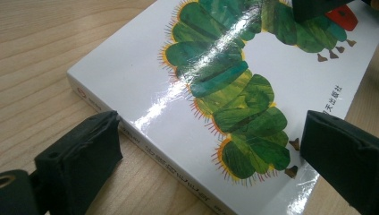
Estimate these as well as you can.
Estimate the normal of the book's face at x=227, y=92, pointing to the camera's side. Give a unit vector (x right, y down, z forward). [0.19, -0.37, -0.91]
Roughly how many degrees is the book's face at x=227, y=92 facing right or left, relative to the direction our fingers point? 14 degrees right
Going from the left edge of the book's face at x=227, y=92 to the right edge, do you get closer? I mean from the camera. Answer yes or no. no
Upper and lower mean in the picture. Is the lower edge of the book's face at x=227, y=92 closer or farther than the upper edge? closer
